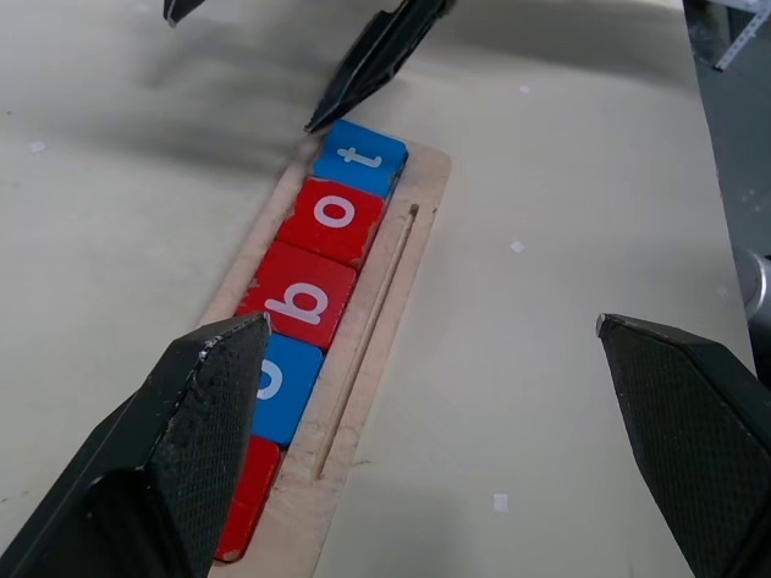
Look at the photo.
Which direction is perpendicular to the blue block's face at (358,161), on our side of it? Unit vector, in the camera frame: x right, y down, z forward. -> (0.14, -0.44, -0.89)
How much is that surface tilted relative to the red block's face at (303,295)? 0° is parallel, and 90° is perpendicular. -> 1 deg.
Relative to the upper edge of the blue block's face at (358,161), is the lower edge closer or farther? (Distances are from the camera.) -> Closer.
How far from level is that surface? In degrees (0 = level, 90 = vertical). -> 2 deg.
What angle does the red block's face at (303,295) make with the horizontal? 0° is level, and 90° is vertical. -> 2 deg.
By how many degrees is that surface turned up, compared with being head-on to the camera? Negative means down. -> 26
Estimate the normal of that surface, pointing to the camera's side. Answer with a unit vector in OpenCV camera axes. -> (0.14, -0.45, -0.88)
